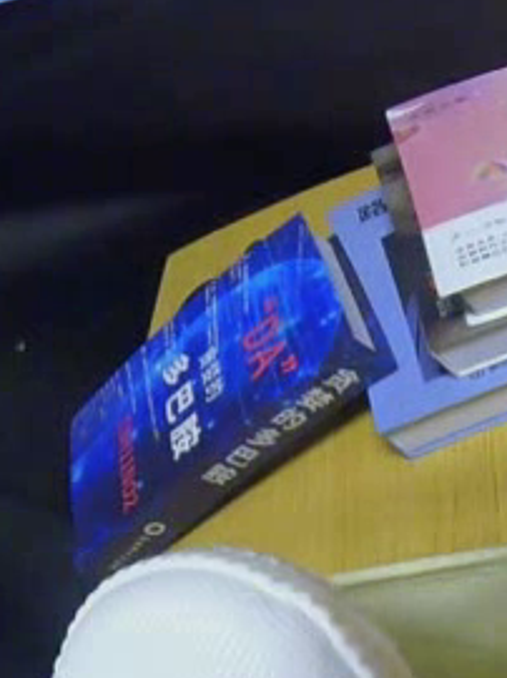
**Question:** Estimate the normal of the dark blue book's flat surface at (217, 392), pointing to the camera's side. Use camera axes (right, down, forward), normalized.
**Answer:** (-0.75, -0.43, -0.51)

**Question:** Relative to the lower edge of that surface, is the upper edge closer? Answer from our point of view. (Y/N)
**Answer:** N

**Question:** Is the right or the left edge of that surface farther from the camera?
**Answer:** Left

